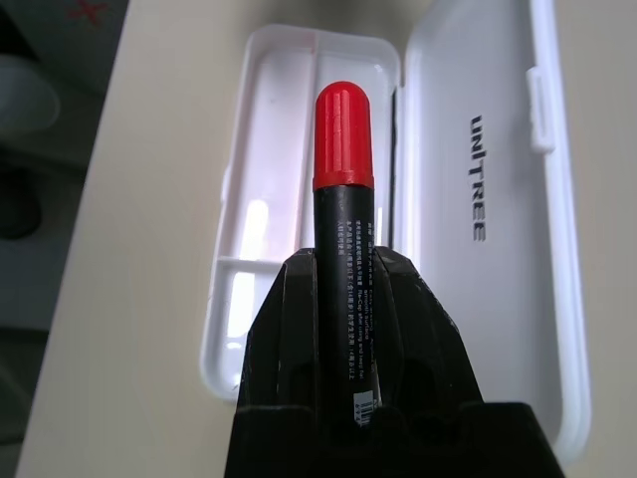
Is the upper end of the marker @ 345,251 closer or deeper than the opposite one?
Deeper

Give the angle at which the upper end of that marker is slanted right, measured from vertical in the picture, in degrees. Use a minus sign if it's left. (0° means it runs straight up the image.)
-1

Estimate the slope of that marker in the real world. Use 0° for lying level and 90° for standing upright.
4°

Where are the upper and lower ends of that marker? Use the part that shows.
343,81 and 347,426

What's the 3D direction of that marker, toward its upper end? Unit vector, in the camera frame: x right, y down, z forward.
x=0.00, y=-0.99, z=0.17

